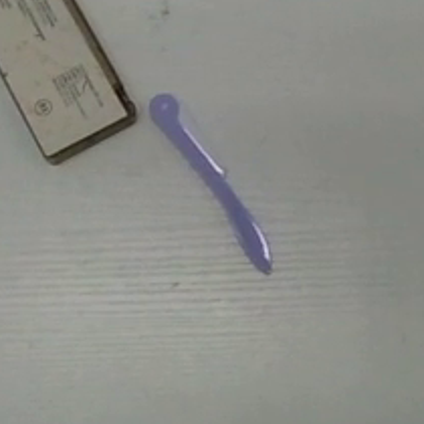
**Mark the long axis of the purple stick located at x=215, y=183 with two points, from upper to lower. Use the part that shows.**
x=155, y=96 and x=275, y=269

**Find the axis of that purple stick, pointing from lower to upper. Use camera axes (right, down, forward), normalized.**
x=-0.56, y=-0.81, z=0.18

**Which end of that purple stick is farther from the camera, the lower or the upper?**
The upper end.

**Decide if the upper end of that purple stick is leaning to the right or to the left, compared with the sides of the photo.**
To the left.

